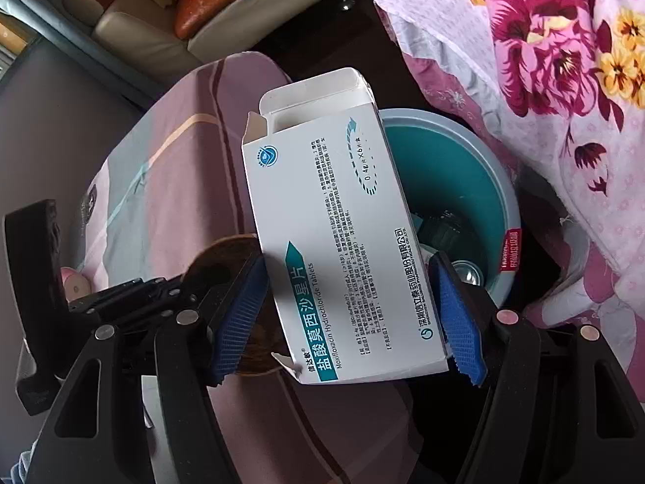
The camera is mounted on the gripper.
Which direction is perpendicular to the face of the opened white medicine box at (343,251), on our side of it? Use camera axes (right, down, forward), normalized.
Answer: x=-0.23, y=-0.03, z=-0.97
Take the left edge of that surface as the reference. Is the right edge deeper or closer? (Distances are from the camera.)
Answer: Closer
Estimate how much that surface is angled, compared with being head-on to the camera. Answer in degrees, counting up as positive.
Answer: 0
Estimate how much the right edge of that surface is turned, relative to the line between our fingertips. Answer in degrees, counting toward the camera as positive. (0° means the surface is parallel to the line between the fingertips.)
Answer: 9
